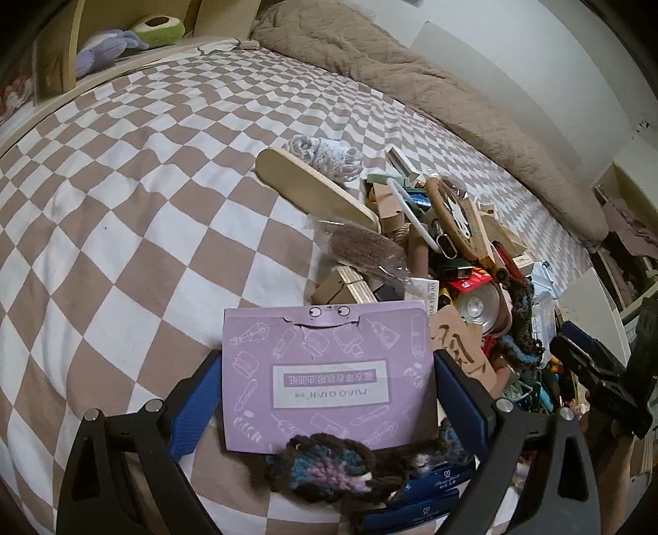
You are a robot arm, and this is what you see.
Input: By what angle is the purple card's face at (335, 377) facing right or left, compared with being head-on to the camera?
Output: Right by 2°.
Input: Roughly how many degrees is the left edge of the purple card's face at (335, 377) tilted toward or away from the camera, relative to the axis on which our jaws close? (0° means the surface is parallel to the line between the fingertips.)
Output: Away from the camera by 1°.
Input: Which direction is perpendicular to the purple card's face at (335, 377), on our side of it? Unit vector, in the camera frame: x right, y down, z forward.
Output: (0.01, -0.44, -0.90)
